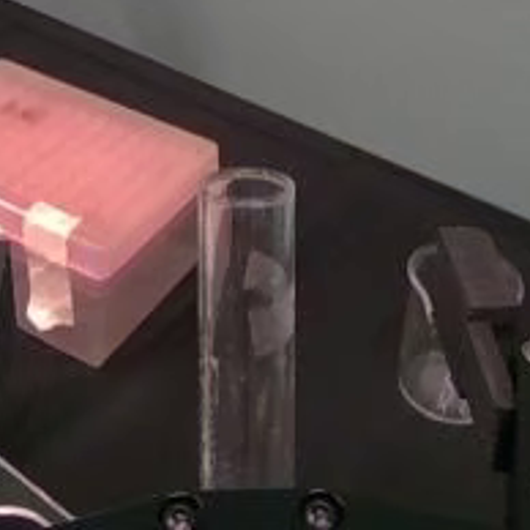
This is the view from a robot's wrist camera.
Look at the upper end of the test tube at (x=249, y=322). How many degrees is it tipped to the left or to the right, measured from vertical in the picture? To the left by 1 degree.
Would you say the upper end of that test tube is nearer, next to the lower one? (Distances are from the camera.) Yes.
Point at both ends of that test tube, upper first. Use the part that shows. (x=247, y=170) and (x=252, y=489)
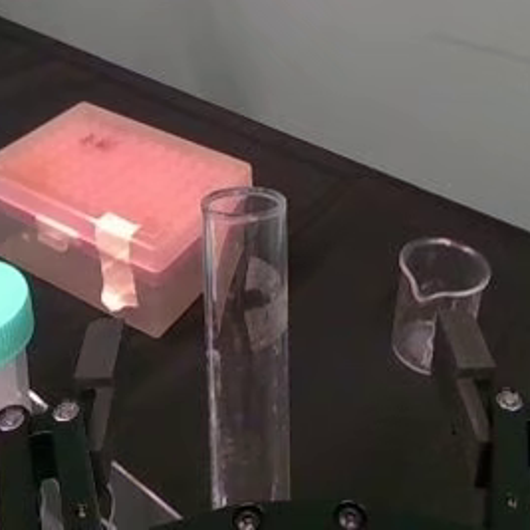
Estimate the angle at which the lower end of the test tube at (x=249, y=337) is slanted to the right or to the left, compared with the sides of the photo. To the right by 2 degrees.
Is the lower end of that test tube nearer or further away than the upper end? Further away.
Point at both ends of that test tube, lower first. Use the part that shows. (x=254, y=505) and (x=244, y=187)
